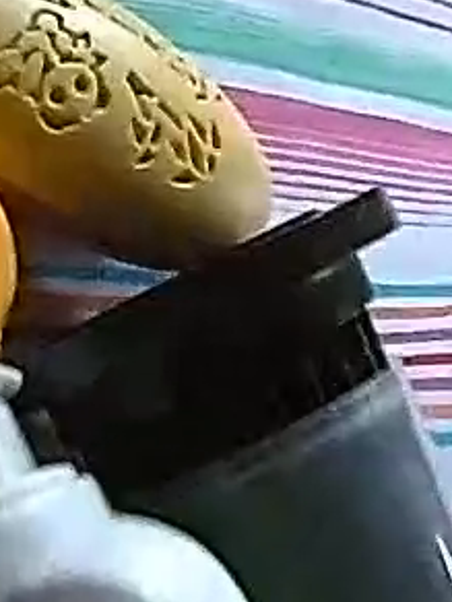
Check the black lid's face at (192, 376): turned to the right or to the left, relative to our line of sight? right
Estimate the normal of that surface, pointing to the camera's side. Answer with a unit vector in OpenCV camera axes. x=0.28, y=-0.01, z=-0.96
